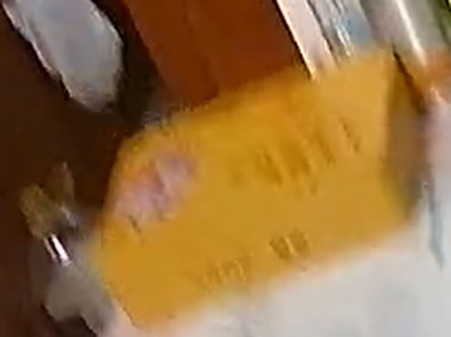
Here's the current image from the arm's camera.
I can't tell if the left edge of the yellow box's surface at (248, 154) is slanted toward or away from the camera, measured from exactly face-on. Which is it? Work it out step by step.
Normal (right, down, forward): x=-0.48, y=-0.70, z=-0.53
Result: away
